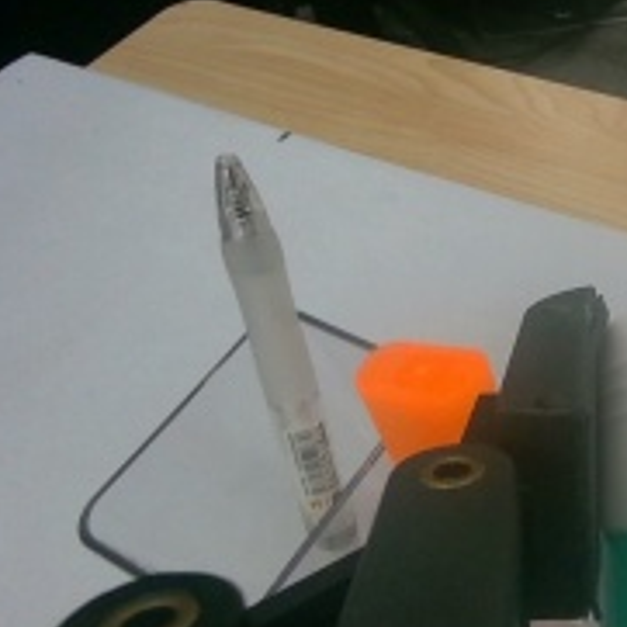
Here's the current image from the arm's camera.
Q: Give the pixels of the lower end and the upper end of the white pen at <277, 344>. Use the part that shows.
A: <330, 521> and <222, 157>
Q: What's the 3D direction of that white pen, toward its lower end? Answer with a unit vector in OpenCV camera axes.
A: [0.21, 0.91, 0.37]
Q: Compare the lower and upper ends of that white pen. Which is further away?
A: Lower.
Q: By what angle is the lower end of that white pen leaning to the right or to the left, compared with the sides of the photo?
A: Right by 16°.
